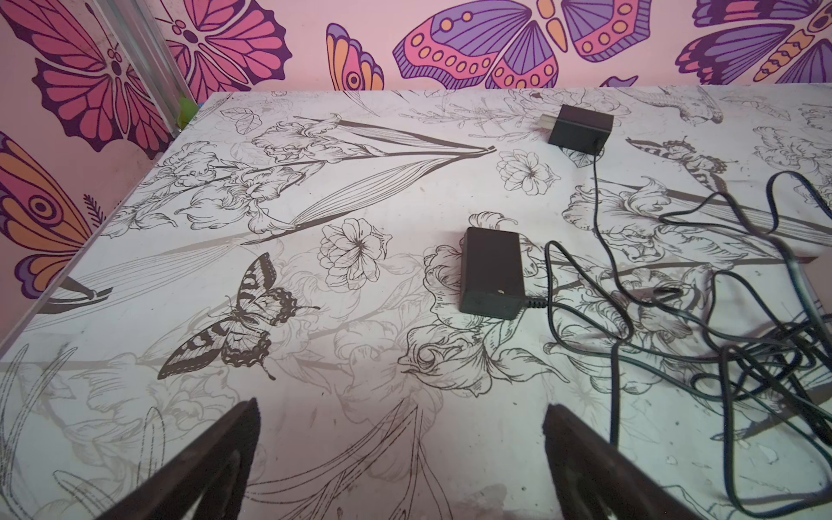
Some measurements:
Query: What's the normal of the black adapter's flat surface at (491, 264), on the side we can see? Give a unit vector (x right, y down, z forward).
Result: x=0.02, y=-0.62, z=-0.79
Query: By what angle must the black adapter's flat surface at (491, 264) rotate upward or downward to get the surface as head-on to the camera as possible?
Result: turn it 38° down
